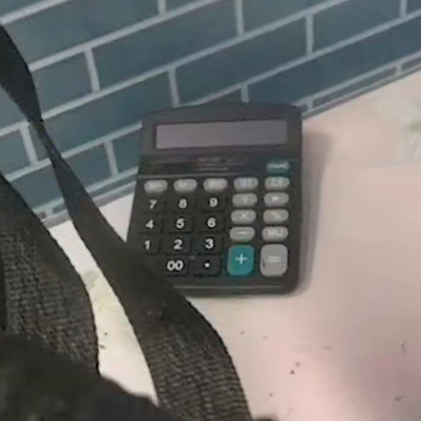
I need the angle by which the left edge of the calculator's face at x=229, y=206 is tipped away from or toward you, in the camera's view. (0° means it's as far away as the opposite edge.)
5° away from me

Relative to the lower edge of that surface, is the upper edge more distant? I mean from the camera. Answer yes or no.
yes

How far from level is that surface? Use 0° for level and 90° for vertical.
10°

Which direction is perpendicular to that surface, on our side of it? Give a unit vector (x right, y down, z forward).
[-0.09, -0.62, -0.78]

